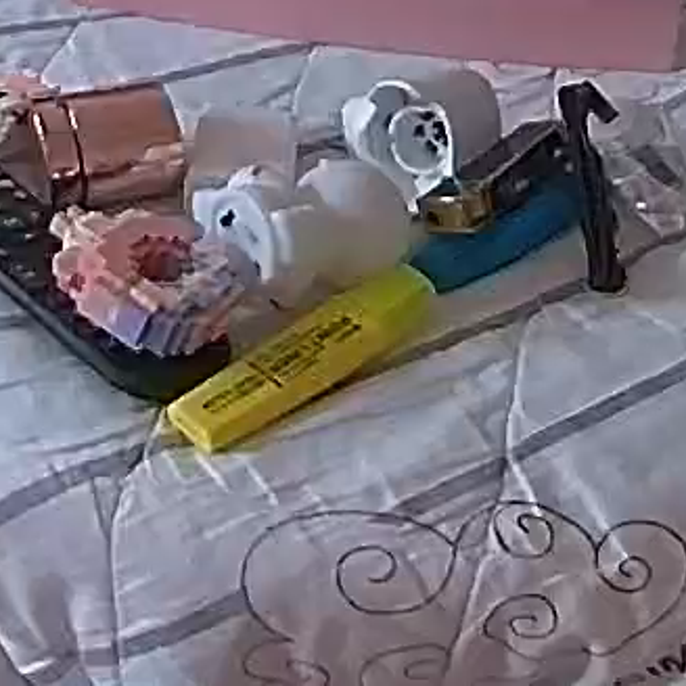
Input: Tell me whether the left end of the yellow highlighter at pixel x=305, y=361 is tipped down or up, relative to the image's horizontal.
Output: Down
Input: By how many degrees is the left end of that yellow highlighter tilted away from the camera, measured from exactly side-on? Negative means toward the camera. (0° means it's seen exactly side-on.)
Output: -26
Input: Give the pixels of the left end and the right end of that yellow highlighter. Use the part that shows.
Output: x=178, y=435 and x=428, y=280
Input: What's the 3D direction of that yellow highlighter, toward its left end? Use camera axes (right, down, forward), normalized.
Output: x=-0.72, y=0.52, z=-0.47
